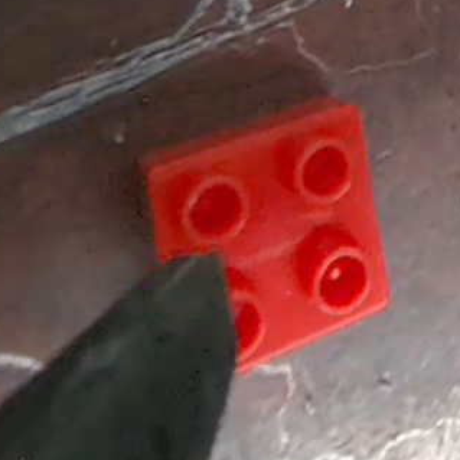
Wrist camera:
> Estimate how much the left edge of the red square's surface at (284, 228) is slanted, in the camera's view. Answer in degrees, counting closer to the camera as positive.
12
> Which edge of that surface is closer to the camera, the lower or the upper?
upper
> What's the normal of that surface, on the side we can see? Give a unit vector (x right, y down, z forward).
[0.16, 0.15, -0.98]
